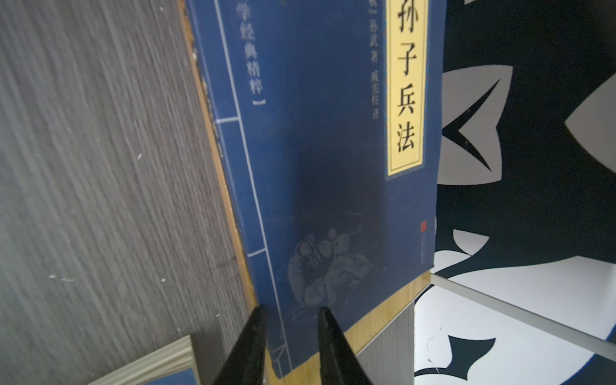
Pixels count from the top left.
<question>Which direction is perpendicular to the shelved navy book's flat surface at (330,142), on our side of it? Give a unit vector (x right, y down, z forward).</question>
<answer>[0.55, 0.15, -0.82]</answer>
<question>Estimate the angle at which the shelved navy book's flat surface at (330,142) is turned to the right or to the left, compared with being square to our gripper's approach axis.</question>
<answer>Right by 30 deg</answer>
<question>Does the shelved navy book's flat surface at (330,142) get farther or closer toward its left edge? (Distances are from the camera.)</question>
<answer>Closer</answer>
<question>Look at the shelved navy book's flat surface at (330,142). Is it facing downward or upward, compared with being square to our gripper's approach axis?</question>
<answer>Up</answer>
